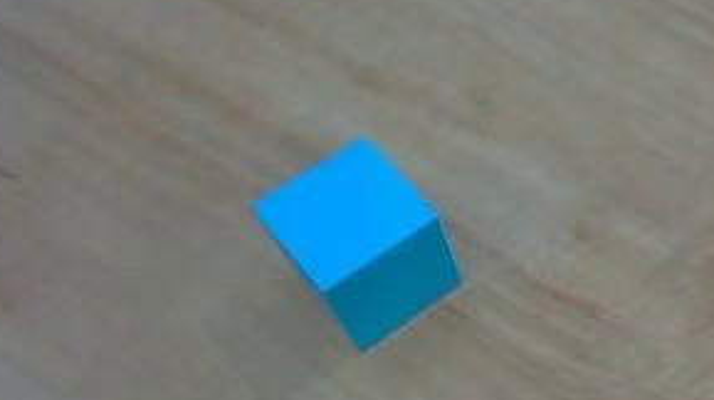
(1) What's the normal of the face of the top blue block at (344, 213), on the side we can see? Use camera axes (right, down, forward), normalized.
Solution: (-0.24, -0.56, -0.79)
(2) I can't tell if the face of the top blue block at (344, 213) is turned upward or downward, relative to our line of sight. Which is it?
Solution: upward
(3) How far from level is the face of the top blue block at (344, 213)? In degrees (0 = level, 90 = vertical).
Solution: 1°
